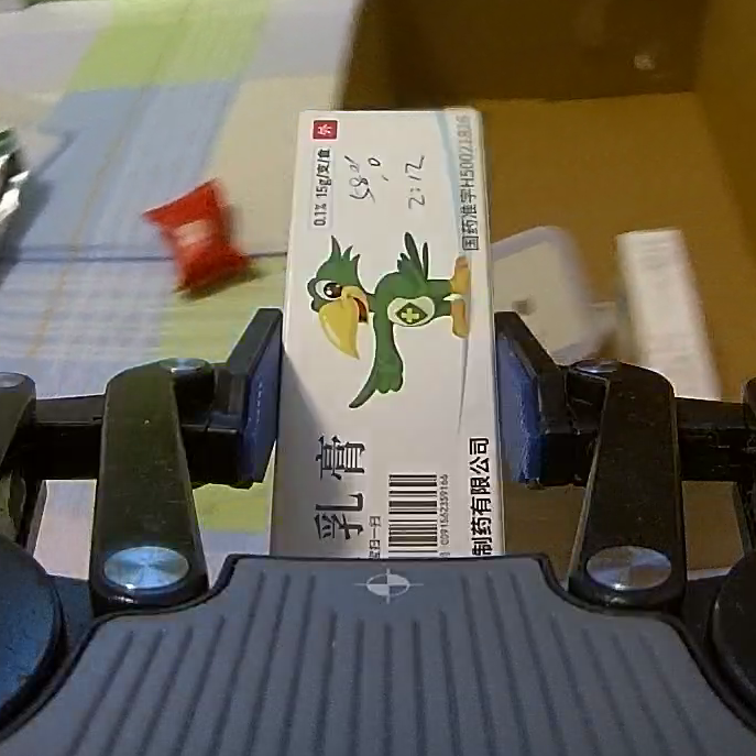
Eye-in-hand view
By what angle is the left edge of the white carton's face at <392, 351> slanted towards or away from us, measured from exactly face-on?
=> away by 1°
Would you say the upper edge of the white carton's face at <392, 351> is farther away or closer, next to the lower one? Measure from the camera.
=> farther away
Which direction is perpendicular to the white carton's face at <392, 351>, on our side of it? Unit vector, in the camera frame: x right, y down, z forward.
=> x=-0.04, y=-0.31, z=-0.95
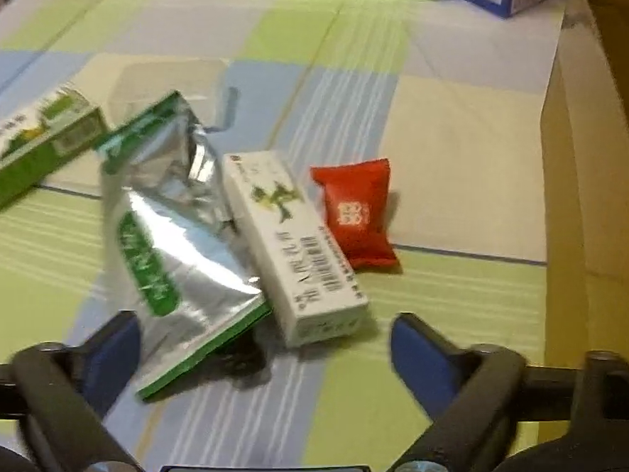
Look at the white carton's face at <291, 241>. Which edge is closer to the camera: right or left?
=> left
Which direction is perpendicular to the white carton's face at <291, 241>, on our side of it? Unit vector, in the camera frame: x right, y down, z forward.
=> x=0.18, y=-0.70, z=-0.69
